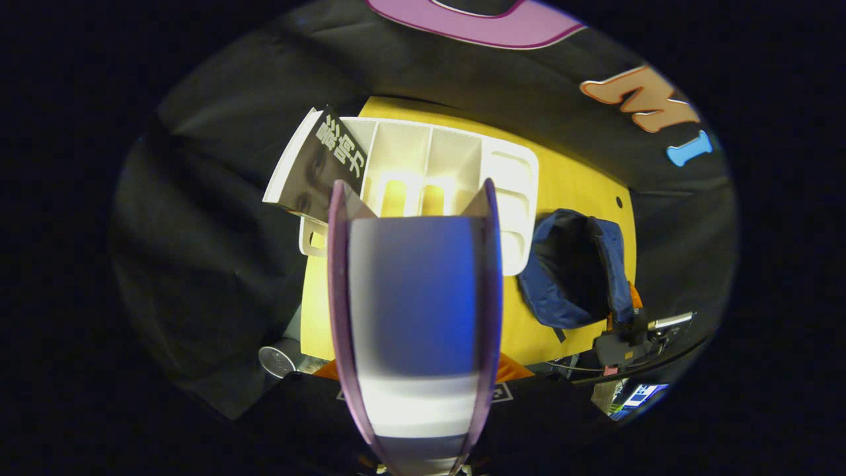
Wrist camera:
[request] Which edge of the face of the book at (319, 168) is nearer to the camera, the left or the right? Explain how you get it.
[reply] Normal (right, down, forward): (0.98, 0.16, -0.14)
Result: Left.
